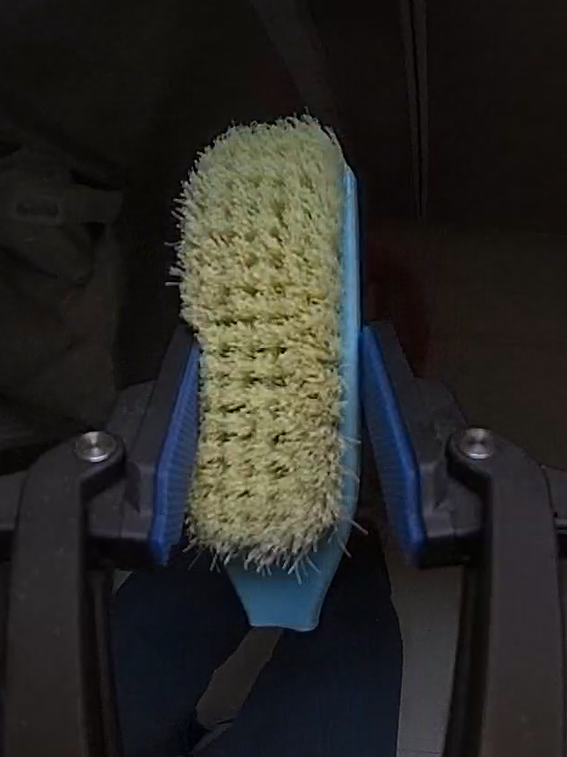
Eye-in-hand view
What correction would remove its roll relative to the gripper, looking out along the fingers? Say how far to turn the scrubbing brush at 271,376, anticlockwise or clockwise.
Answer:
turn it 2° clockwise
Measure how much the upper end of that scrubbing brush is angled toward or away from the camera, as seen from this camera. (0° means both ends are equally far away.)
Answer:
2° toward
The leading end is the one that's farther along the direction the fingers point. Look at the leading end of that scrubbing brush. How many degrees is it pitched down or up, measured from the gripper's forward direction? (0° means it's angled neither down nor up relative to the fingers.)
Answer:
58° up
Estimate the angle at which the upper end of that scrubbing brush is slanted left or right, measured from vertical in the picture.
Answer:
1° left
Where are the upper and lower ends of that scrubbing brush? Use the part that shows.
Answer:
266,119 and 279,628
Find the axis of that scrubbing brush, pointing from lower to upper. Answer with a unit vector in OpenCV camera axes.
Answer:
x=-0.03, y=-1.00, z=-0.03
